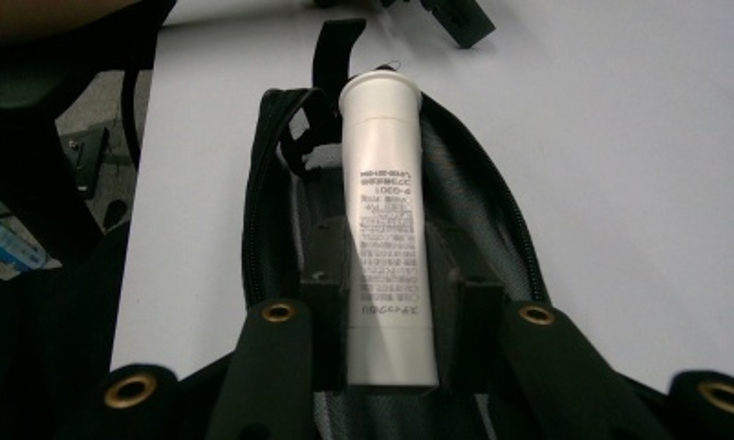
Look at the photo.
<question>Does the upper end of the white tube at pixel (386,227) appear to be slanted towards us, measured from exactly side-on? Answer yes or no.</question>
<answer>no</answer>
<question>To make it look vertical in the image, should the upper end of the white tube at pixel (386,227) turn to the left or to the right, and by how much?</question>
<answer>turn it 4 degrees right</answer>
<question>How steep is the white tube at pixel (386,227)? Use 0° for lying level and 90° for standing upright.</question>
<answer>8 degrees</answer>
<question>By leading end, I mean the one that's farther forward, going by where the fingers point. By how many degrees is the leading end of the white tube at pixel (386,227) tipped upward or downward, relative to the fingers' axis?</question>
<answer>45 degrees up</answer>
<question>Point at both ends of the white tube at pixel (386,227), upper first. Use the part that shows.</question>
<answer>(375,70) and (396,386)</answer>
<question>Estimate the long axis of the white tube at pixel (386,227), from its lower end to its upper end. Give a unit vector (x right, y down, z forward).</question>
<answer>x=-0.04, y=-0.89, z=0.46</answer>
